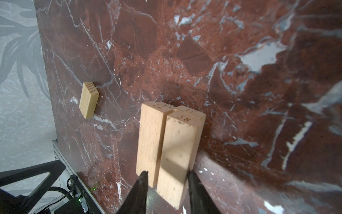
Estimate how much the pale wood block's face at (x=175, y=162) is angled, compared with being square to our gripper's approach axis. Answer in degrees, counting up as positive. 14
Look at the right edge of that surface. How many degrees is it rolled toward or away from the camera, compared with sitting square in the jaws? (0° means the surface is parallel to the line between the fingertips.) Toward the camera by 33°
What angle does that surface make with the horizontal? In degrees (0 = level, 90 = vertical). 3°
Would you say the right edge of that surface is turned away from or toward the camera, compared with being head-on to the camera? Toward the camera
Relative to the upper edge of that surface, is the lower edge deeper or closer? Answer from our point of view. Deeper
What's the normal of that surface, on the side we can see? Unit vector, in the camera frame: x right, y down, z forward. [-0.51, 0.18, -0.84]
